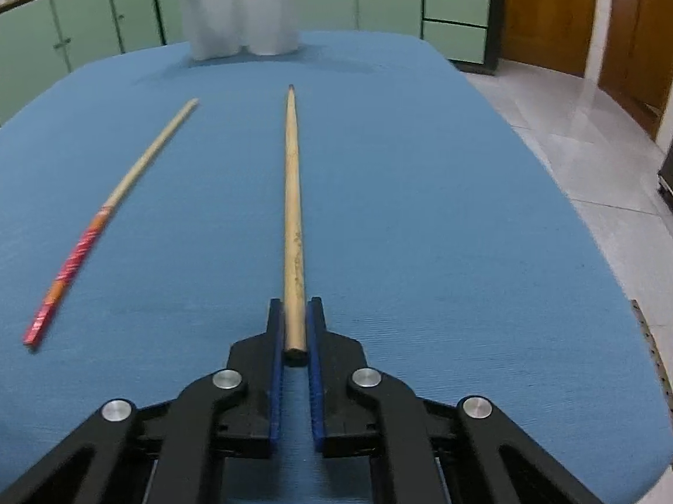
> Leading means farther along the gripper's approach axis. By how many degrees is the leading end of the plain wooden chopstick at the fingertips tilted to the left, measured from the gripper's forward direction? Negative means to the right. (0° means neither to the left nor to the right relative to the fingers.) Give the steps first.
Ends: upper (290, 86); lower (295, 360)
Axis, lower to upper (right, down, forward): (-0.10, -0.72, 0.69)
Fingers: (-0.11, -0.35, 0.93)
Result: 1
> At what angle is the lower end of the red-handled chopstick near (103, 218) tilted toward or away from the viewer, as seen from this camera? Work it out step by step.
Ends: lower (26, 348); upper (196, 99)
Axis, upper to lower (right, down, forward): (-0.04, 0.73, -0.68)
Result: toward by 43 degrees
